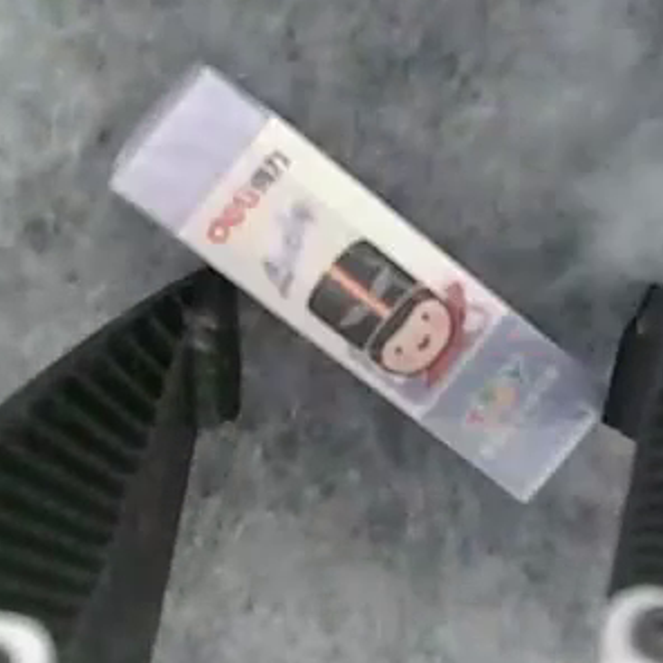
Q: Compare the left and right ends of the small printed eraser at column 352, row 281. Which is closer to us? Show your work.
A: Ends: right column 568, row 459; left column 148, row 114
Axis, left to right (right, down, forward): [0.75, 0.59, 0.29]
Result: Left.
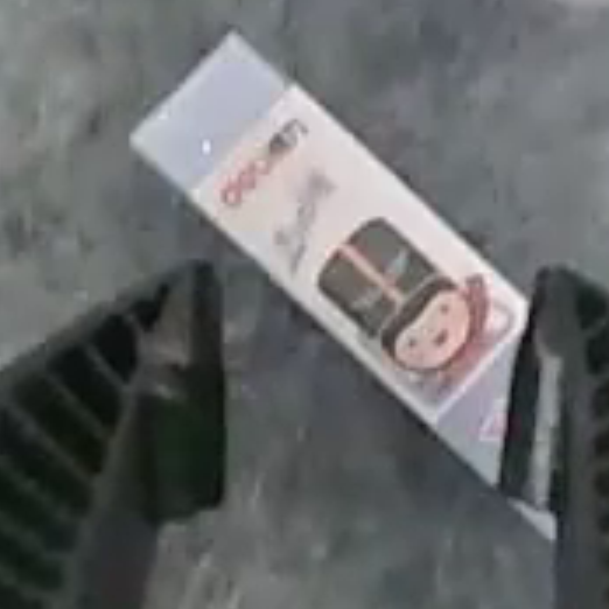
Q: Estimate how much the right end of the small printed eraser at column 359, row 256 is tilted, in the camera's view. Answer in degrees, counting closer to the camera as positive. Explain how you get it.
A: Ends: right column 541, row 435; left column 182, row 82
Axis, left to right (right, down, forward): [0.71, 0.70, 0.05]
Result: -3
